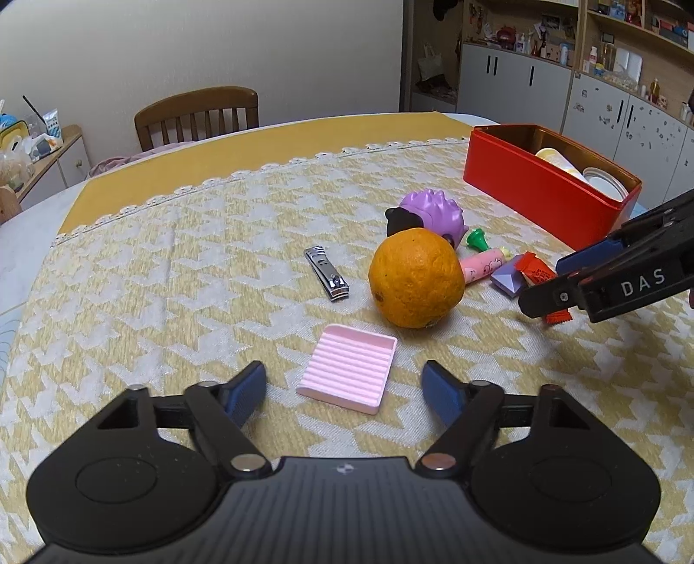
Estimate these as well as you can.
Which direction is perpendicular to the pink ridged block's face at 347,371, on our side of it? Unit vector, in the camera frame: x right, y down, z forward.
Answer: [-0.01, -0.75, -0.66]
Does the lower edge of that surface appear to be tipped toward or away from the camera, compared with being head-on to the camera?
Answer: Toward
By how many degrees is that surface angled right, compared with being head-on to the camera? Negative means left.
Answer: -1
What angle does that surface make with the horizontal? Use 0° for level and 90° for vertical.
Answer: 2 deg
